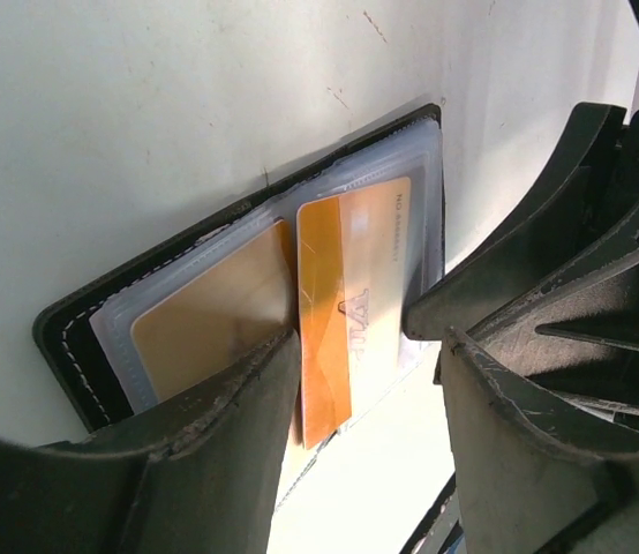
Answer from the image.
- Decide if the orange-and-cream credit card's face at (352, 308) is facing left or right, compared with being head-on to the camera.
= right
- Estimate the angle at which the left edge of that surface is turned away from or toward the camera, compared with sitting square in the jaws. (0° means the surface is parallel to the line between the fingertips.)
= 51 degrees toward
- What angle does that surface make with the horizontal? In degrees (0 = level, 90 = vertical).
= 5 degrees
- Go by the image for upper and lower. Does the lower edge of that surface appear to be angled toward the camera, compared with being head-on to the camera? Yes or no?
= no
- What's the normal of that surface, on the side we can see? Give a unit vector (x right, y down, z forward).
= (0.72, 0.29, -0.64)
